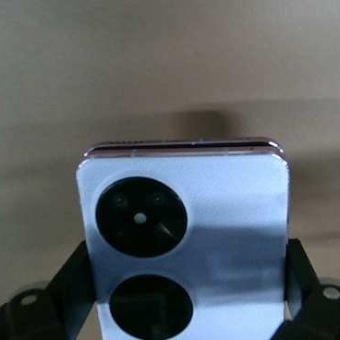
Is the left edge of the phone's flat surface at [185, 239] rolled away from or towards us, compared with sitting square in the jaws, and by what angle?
Towards us by 1°
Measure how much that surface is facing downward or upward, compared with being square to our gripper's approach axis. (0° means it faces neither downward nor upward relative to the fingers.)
Downward by 8°
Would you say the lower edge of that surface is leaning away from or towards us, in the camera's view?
Away from us
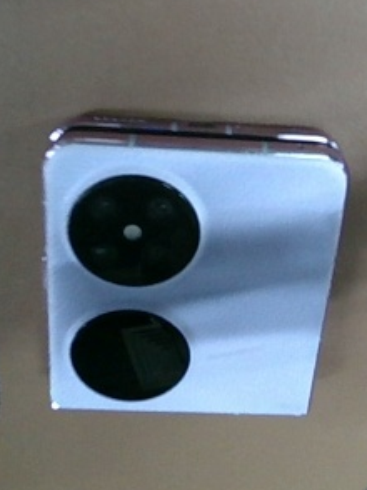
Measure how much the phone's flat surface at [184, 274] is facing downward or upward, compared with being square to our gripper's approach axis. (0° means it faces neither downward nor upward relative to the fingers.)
Downward by 15°
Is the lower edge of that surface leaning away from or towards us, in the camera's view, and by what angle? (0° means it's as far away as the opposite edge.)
Away from us by 36°
